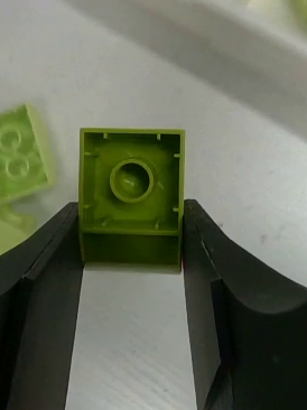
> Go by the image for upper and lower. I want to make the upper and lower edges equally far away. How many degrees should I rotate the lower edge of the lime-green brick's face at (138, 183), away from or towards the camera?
0°
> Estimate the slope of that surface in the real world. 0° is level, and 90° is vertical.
6°
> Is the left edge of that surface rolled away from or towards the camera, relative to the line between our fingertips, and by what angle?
away from the camera by 6°
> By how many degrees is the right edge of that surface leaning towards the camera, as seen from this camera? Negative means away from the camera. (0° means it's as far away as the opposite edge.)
7
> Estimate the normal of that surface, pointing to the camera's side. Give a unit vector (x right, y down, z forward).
[-0.09, 0.04, -0.99]
